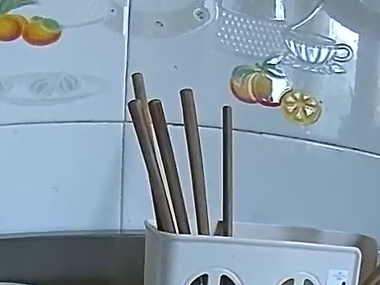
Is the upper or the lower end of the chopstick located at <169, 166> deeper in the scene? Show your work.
Ends: upper <153, 99>; lower <185, 234>
Axis, lower to upper (right, down, forward): (-0.16, -0.88, -0.45)
Result: lower
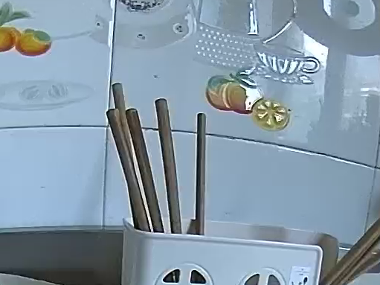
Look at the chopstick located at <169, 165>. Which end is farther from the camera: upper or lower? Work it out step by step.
Ends: lower <177, 233>; upper <160, 97>
Axis, upper to lower (right, down, forward): (0.08, 0.94, 0.33)
Result: lower
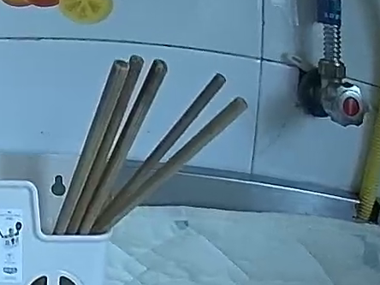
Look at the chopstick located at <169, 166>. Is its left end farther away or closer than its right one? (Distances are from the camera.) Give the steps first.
Ends: left <90, 232>; right <246, 101>
Axis, right to left (right, down, forward): (-0.69, 0.59, 0.43)
Result: farther away
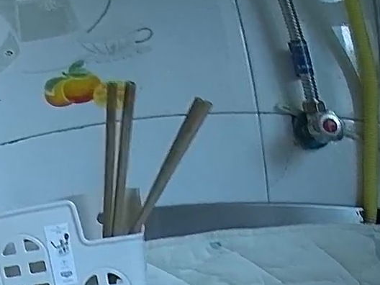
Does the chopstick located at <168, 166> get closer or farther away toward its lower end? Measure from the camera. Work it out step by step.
Ends: lower <133, 235>; upper <205, 100>
Axis, upper to lower (right, down, forward): (-0.45, 0.85, 0.29)
Result: farther away
